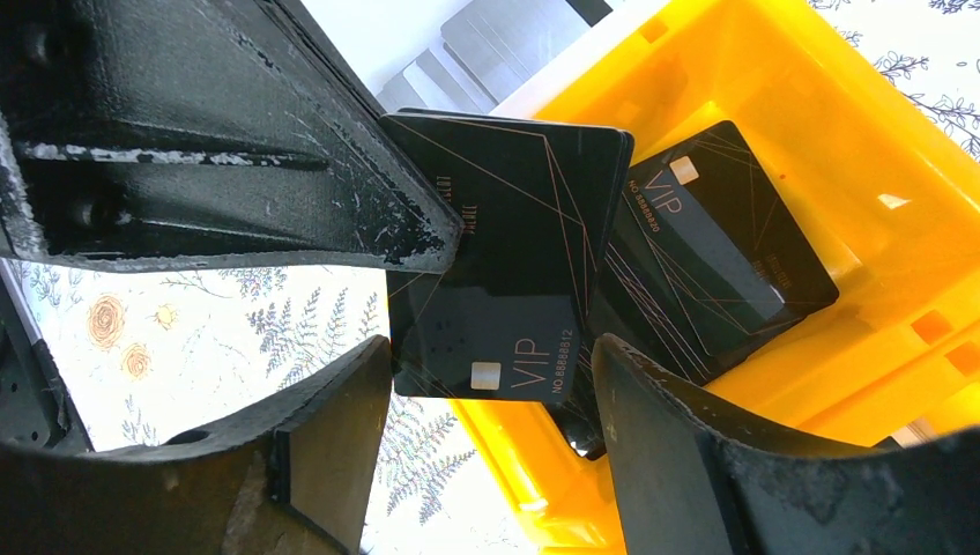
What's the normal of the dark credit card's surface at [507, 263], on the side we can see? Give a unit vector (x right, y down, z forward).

x=0.00, y=0.48, z=-0.87

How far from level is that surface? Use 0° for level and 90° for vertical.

42°

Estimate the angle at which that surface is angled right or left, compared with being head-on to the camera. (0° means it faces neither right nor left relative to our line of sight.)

right by 2°

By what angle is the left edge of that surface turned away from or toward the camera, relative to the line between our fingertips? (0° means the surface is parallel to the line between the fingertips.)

toward the camera by 1°

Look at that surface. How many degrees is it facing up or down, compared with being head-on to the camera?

down by 27°

